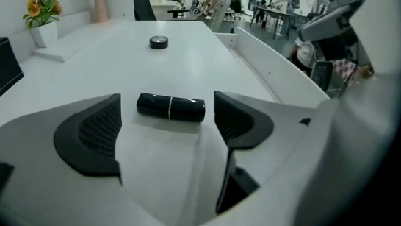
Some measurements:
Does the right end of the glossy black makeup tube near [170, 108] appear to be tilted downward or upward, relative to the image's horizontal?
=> down
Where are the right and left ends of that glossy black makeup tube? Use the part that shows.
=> [204, 111] and [137, 102]
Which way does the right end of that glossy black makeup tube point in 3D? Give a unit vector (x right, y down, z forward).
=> (0.99, 0.07, 0.15)
